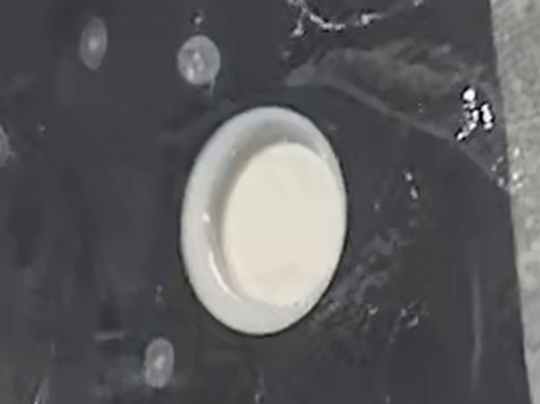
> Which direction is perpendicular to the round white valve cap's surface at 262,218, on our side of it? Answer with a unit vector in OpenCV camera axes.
(0.66, 0.10, -0.74)
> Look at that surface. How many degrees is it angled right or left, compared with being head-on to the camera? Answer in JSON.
{"direction": "right", "degrees": 41}
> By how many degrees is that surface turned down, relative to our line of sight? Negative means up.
8
